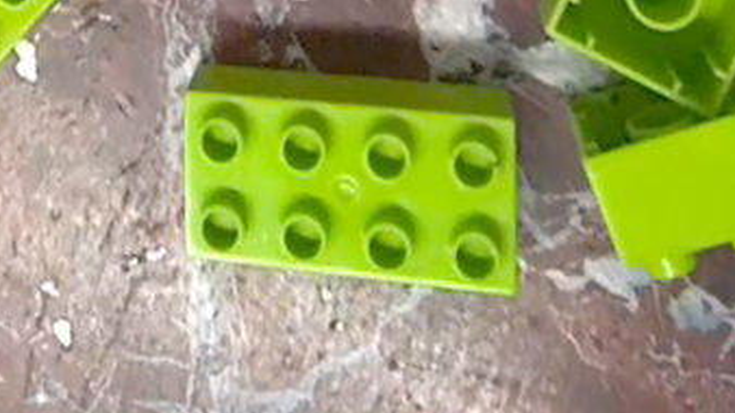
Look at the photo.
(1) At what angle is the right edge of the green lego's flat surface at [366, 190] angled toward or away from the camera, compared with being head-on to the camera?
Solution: 3 degrees toward the camera
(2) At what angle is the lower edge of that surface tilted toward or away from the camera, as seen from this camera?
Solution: 19 degrees away from the camera
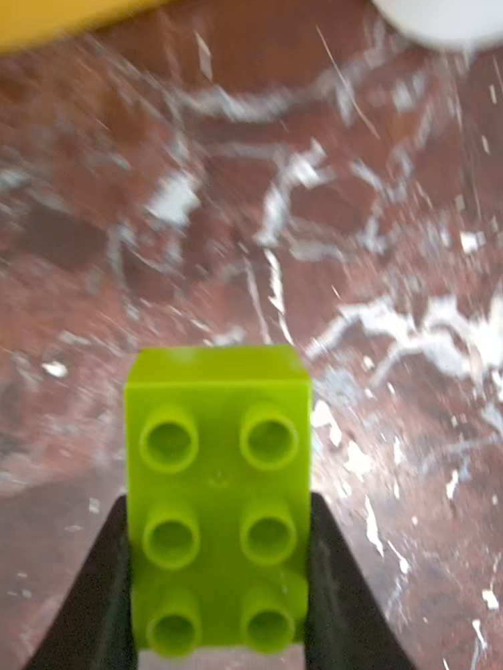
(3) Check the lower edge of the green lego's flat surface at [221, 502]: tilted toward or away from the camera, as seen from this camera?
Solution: away from the camera
